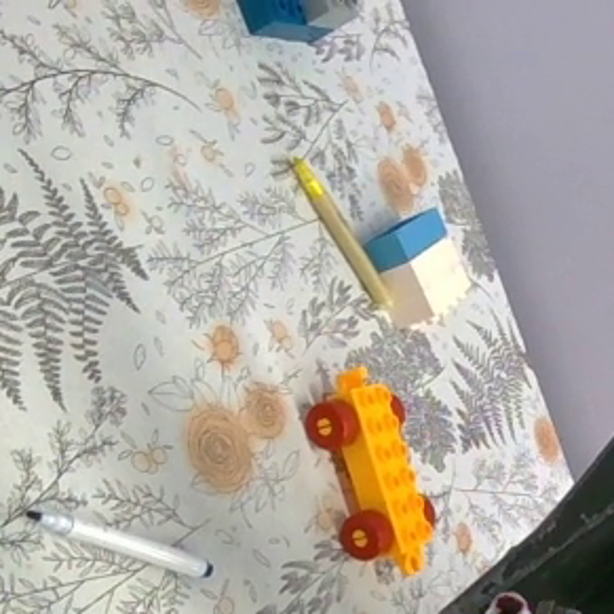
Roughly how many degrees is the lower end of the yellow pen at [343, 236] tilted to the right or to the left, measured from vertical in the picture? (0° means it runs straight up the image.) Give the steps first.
Ends: lower [388, 309]; upper [295, 159]
Result: 32 degrees to the right
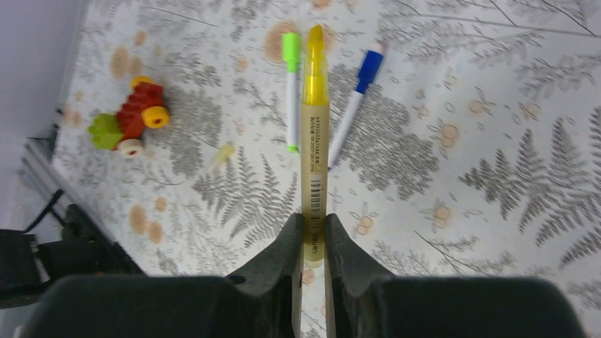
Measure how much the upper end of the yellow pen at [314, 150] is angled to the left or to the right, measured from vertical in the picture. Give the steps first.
Ends: upper [317, 25]; lower [312, 267]
Result: 1 degree to the right
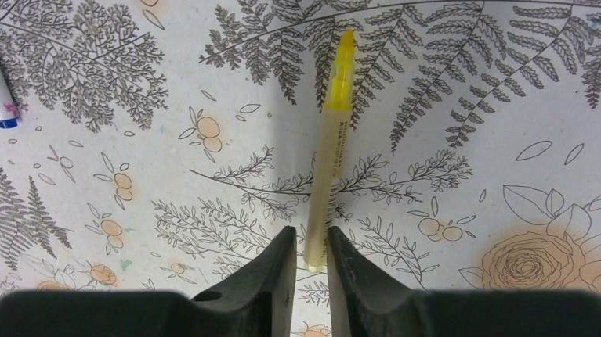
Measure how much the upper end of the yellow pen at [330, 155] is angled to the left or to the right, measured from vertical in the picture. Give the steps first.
Ends: upper [349, 29]; lower [312, 271]
Result: 9 degrees to the right
